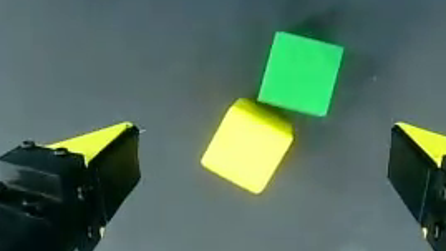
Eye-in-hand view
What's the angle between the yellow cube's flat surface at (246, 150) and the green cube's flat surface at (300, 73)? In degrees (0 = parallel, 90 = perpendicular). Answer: 1°.
